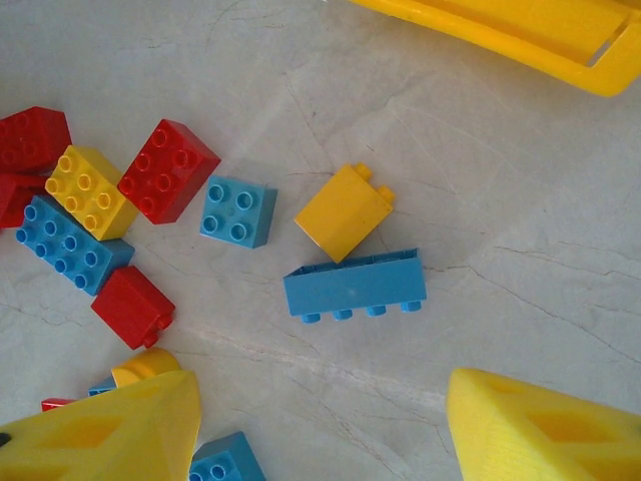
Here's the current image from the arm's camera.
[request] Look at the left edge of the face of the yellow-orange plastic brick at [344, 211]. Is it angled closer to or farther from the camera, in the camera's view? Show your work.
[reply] Normal (right, down, forward): (-0.24, 0.10, -0.97)
Result: Farther
